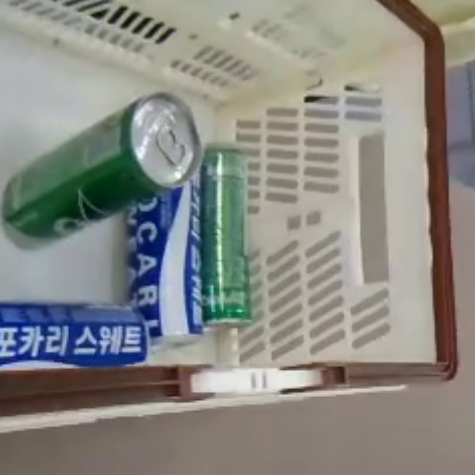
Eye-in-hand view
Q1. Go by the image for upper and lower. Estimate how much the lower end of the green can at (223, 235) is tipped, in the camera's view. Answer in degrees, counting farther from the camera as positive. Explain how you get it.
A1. Ends: lower (227, 324); upper (223, 145)
Axis, upper to lower (right, down, forward): [0.05, 0.97, -0.24]
Result: -14

